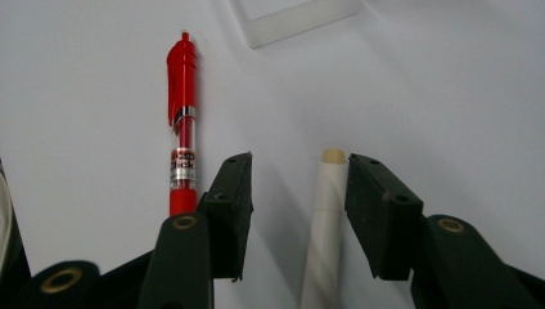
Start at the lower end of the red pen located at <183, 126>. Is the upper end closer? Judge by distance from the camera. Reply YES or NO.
NO
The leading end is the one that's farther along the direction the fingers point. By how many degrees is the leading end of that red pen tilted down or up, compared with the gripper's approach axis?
50° up
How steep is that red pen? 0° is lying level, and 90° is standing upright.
0°
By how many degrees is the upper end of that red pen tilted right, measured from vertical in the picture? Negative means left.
-1
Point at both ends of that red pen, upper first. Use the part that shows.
<181, 32> and <185, 214>
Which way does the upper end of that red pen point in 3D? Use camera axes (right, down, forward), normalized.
(-0.14, -0.92, 0.38)
